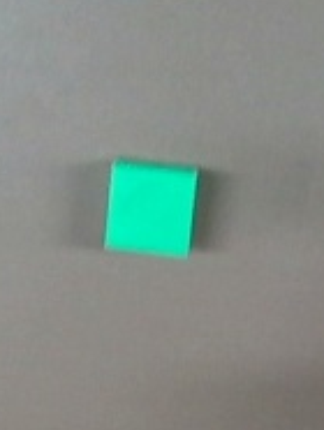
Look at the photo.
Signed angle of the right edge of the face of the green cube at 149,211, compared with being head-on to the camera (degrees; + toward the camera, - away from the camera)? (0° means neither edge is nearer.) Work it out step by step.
Normal (right, down, forward): x=-0.06, y=0.12, z=-0.99
Result: 4
